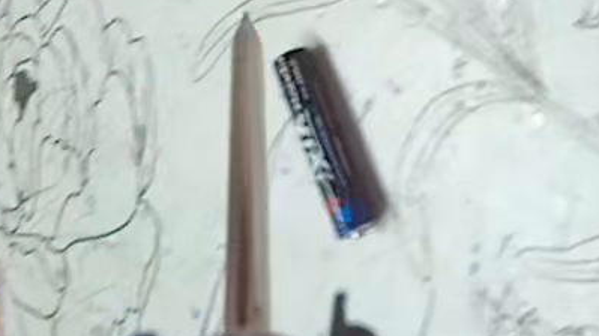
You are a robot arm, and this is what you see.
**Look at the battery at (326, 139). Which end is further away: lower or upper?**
The upper end.

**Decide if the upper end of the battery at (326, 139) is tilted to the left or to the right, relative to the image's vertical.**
To the left.

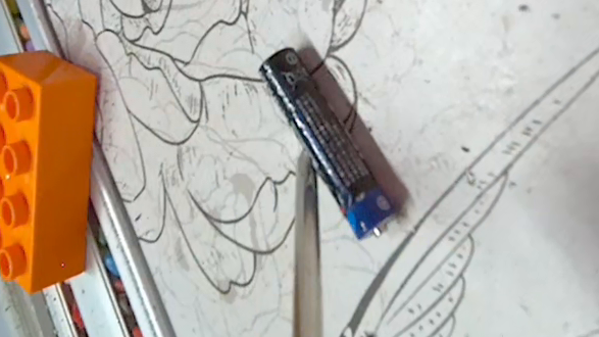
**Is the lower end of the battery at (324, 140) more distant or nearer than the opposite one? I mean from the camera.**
Nearer.

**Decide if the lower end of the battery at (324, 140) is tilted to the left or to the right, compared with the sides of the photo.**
To the right.

